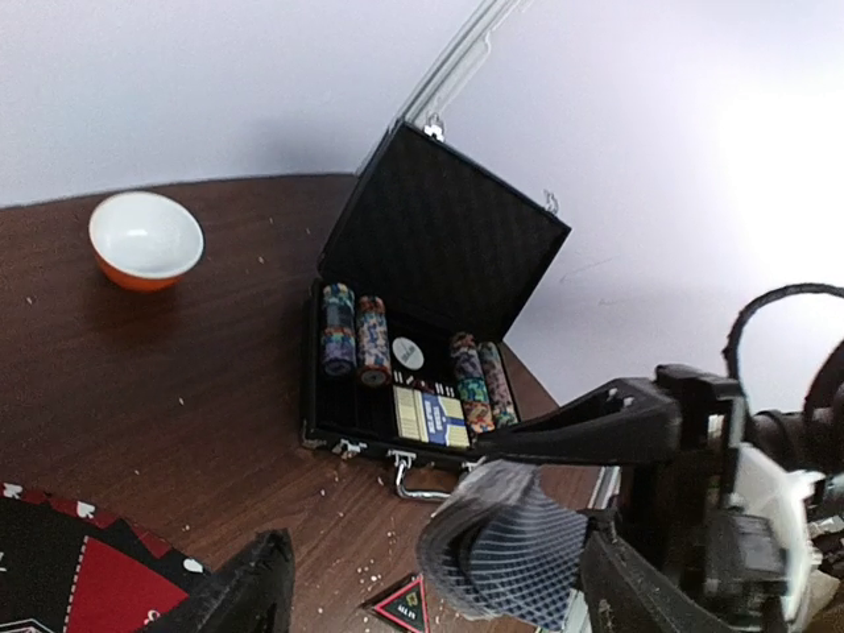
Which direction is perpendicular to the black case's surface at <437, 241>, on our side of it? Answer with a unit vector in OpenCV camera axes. x=0.32, y=0.46, z=-0.83
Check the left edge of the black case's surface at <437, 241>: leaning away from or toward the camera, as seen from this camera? toward
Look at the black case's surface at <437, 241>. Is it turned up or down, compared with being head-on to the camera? down
